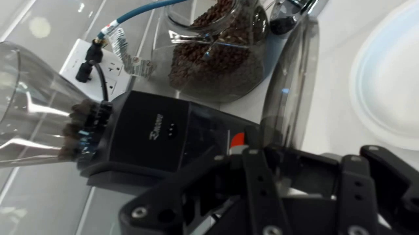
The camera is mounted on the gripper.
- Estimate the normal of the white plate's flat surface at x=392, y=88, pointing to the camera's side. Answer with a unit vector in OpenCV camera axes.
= [-0.85, -0.33, -0.40]
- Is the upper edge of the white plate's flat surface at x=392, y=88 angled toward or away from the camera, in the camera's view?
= Away.
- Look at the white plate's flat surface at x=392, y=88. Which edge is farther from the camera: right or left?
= Left.
